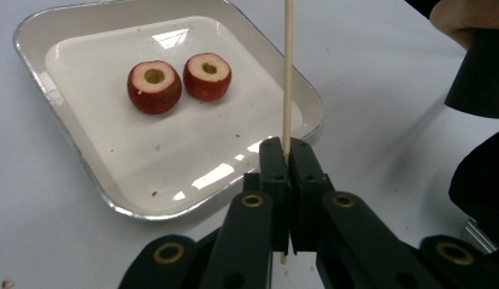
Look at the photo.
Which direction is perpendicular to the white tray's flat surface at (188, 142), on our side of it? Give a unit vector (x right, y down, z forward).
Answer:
[0.28, -0.50, -0.82]
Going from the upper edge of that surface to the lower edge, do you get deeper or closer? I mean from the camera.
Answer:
closer
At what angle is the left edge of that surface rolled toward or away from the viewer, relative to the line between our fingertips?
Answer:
toward by 18°
